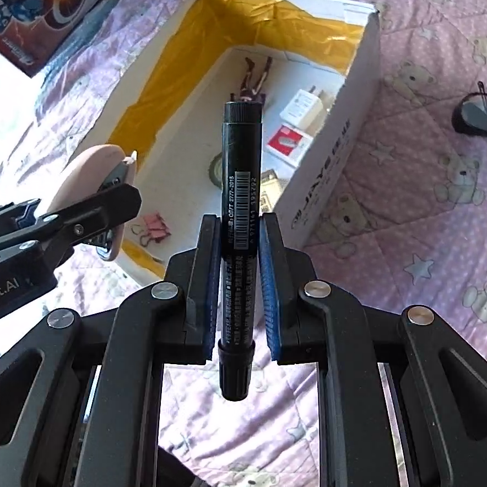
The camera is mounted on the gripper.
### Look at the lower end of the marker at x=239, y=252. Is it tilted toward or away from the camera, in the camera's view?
away from the camera

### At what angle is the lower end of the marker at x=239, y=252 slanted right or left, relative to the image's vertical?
1° left

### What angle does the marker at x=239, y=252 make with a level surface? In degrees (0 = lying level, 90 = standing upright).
25°

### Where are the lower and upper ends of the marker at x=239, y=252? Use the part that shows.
x=236, y=400 and x=240, y=100

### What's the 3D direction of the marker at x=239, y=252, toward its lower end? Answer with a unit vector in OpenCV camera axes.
[-0.01, 0.97, 0.25]

